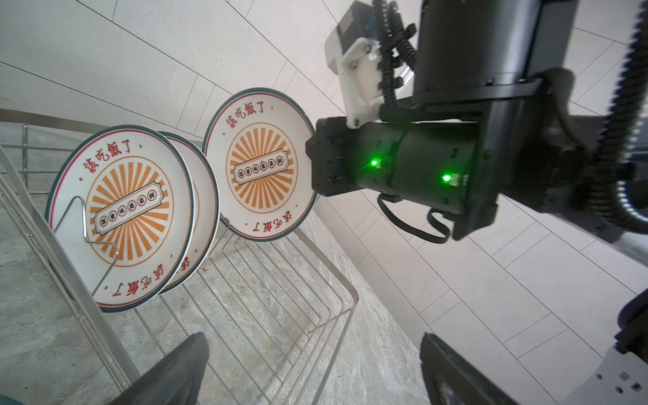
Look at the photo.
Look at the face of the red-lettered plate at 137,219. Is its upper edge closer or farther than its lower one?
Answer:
Farther.
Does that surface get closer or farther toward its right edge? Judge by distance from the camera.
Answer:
Closer.
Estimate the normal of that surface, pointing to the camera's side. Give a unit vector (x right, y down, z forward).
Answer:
x=-0.10, y=-0.17, z=-0.98
